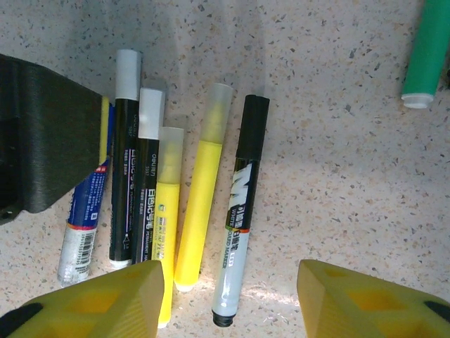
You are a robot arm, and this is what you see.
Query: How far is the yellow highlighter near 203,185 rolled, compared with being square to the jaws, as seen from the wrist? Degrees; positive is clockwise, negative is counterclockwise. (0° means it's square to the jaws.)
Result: 13
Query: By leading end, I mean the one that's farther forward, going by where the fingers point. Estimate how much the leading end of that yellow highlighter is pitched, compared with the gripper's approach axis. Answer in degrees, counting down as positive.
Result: -70
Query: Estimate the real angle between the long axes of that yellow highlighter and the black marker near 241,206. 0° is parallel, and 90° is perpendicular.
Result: 4 deg
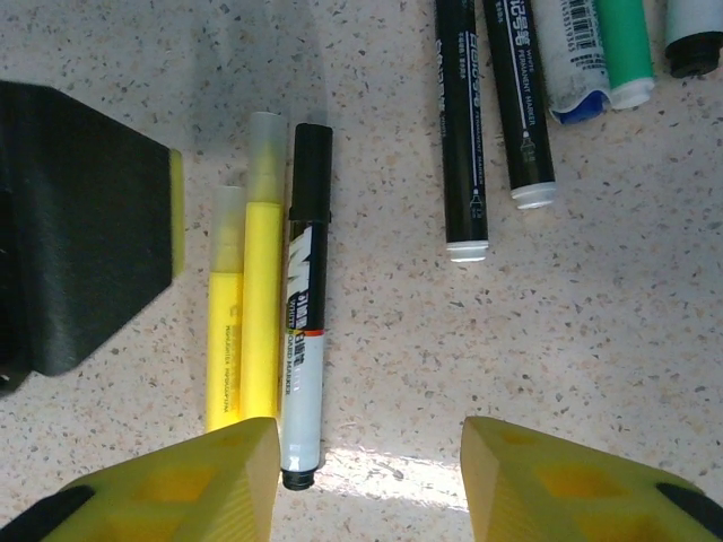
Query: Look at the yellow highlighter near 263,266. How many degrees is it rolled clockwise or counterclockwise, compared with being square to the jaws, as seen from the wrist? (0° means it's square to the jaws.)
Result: 4 deg clockwise
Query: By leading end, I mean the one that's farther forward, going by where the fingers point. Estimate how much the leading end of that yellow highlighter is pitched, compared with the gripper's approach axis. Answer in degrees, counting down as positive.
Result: -67
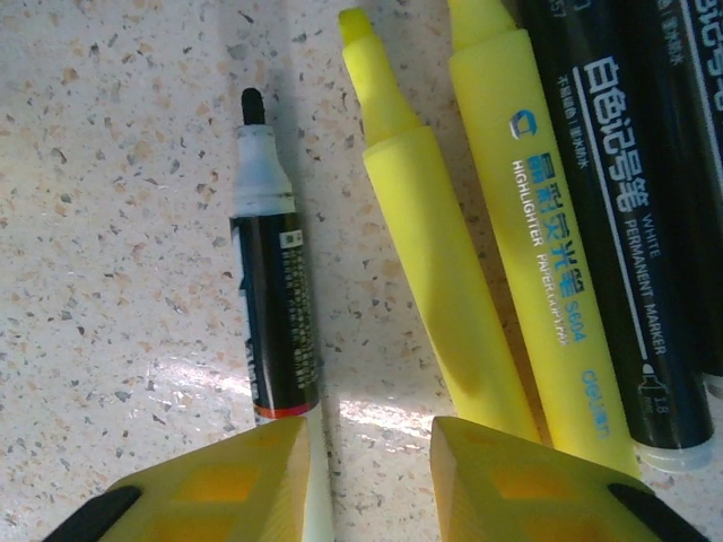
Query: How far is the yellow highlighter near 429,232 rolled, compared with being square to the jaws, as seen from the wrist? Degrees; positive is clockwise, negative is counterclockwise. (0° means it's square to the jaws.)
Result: -21
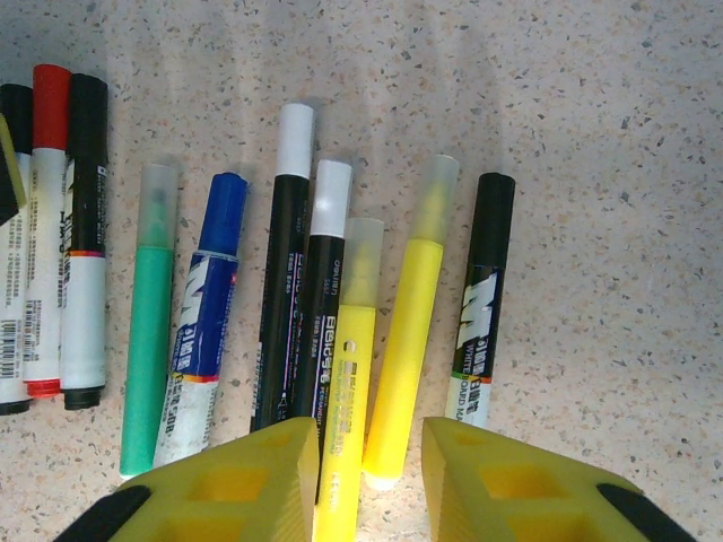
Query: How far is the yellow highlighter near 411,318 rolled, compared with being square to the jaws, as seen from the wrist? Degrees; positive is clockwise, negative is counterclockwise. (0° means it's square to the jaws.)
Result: 14
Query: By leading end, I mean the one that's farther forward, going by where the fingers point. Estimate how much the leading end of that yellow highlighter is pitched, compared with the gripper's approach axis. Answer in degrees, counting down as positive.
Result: -60
